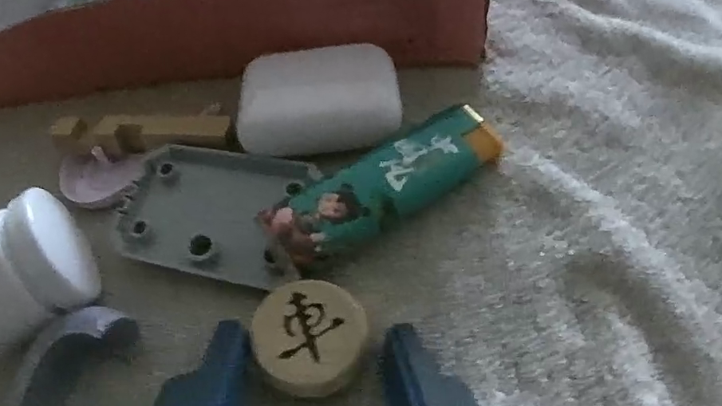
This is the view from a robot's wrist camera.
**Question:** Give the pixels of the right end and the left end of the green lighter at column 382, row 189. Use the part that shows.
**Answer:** column 491, row 123 and column 272, row 255

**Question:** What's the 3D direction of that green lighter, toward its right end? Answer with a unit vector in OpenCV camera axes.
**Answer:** (0.81, -0.48, 0.34)

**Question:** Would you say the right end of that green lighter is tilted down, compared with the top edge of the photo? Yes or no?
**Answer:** No

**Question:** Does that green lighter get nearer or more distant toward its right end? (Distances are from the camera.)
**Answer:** More distant

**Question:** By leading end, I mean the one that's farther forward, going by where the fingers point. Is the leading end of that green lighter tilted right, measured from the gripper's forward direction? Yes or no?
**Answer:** Yes

